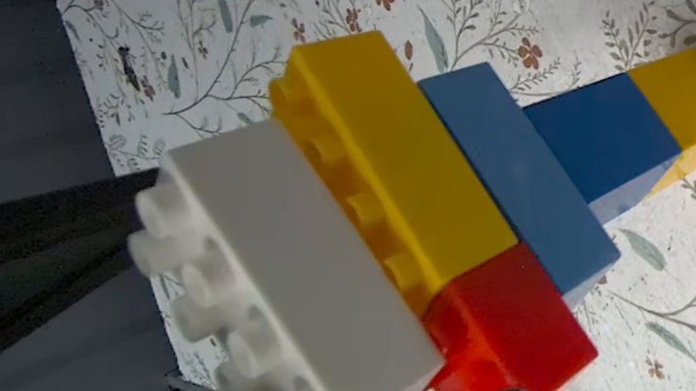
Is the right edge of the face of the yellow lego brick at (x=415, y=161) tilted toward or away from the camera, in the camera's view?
away
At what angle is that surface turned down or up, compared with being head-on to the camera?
up by 29 degrees
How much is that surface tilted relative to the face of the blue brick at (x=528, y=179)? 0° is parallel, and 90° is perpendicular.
1 degree
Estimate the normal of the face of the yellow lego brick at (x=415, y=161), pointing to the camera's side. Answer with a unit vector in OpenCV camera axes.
[0.20, -0.43, -0.88]
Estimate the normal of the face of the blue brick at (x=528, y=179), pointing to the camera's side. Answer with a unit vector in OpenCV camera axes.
[0.22, -0.44, -0.87]
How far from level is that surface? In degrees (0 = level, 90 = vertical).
90 degrees
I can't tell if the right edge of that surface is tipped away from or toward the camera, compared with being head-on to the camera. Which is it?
away
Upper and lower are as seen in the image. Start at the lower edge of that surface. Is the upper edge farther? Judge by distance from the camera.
yep
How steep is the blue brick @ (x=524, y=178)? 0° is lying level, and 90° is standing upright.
2 degrees
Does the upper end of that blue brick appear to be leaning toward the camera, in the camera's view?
nope
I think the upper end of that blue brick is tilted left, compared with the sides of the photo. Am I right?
yep
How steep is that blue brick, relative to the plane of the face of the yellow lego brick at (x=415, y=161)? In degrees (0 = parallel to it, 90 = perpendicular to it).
0 degrees
